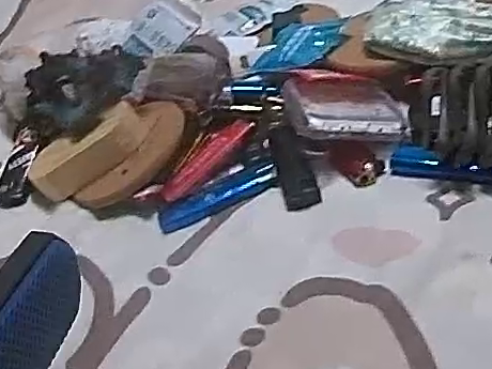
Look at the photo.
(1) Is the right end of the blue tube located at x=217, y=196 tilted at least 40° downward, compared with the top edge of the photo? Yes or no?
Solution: no
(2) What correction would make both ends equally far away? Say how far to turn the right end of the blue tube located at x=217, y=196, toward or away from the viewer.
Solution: turn it toward the viewer by 6°
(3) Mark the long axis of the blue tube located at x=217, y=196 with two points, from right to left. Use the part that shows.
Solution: x=276, y=167 and x=159, y=225
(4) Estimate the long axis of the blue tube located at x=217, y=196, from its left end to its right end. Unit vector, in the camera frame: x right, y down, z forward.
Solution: [0.88, -0.45, 0.15]
